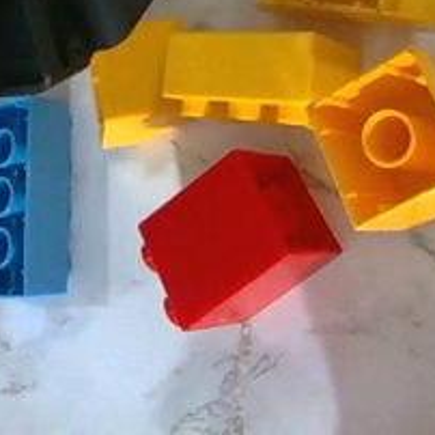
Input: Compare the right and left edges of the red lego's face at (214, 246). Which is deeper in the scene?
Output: The left edge
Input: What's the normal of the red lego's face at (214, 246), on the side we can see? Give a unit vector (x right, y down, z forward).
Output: [-0.54, -0.01, -0.84]
